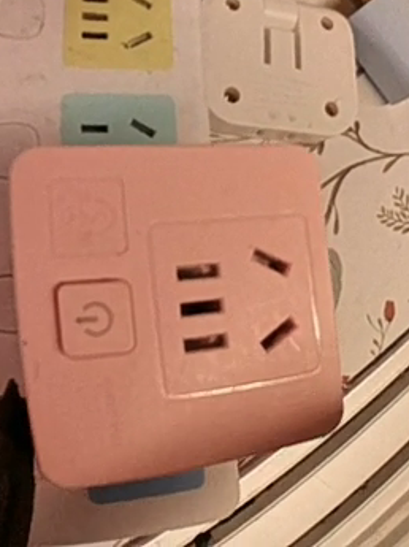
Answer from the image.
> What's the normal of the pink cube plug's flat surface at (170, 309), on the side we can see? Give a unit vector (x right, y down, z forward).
[0.30, -0.02, -0.95]
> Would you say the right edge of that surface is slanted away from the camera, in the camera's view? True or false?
True
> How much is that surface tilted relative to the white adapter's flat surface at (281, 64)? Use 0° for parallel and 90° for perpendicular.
2 deg
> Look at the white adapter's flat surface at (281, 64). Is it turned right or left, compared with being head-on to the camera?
Right
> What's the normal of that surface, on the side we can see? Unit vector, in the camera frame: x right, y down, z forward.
[0.32, -0.03, -0.95]
